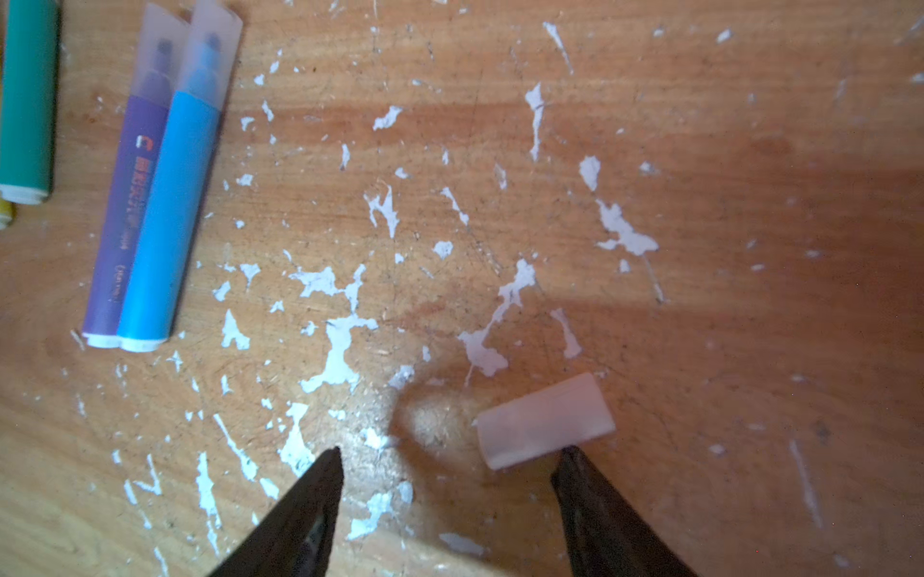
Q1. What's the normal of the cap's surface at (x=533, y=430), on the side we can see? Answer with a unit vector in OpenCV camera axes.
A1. [-0.24, 0.00, -0.97]

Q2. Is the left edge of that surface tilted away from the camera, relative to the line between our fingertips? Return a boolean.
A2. true

